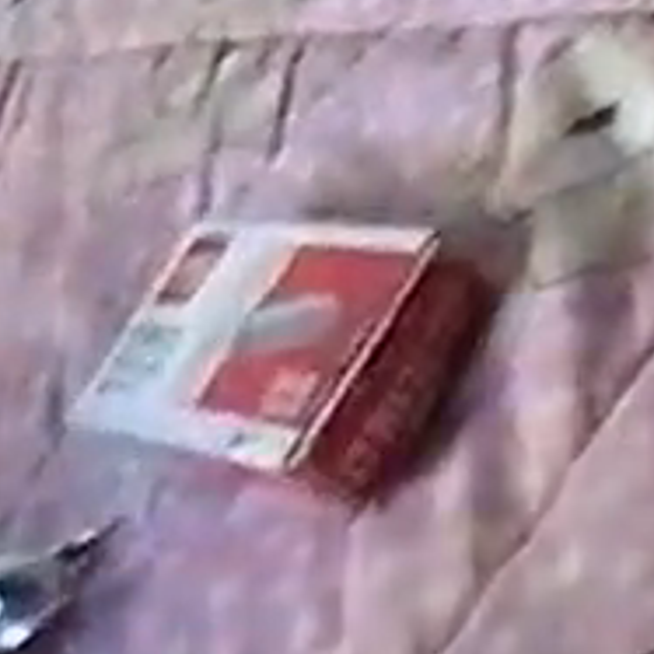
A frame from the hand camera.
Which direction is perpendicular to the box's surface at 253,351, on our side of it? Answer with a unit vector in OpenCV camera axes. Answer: (-0.68, -0.57, -0.47)
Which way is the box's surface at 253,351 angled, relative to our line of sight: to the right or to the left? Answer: left
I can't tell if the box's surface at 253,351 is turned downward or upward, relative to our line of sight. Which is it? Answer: up
